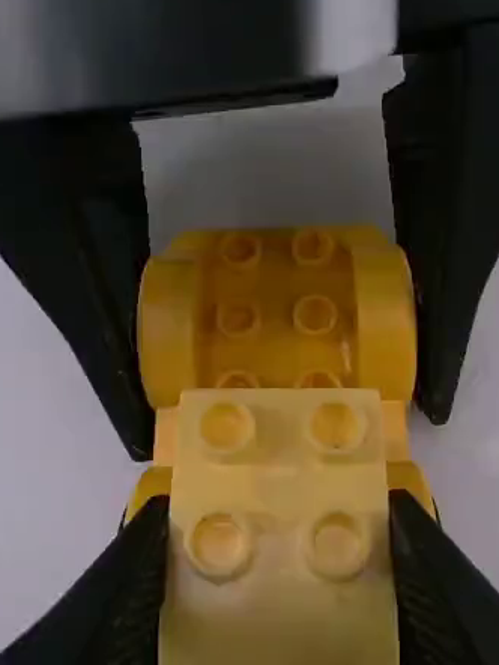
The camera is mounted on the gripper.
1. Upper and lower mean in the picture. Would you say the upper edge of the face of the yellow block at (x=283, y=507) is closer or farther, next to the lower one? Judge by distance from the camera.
Farther.
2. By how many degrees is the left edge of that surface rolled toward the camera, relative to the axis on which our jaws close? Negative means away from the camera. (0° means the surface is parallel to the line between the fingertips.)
0
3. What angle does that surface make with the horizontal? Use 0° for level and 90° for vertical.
7°.
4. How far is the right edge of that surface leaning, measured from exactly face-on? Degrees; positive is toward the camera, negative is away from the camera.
1
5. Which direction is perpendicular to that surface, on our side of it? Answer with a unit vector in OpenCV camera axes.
[-0.07, -0.45, -0.89]
